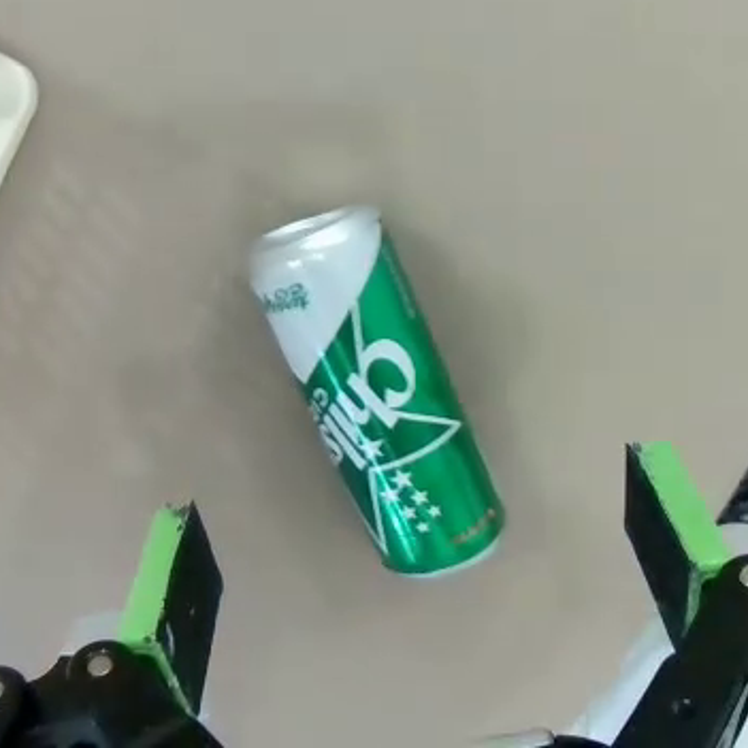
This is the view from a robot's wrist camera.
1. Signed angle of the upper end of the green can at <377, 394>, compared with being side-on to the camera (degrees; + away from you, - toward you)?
-19
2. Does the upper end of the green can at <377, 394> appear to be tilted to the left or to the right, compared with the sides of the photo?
left
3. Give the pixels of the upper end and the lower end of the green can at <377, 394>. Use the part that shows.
<300, 218> and <457, 570>
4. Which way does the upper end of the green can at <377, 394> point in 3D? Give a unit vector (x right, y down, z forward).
x=-0.39, y=-0.88, z=-0.29
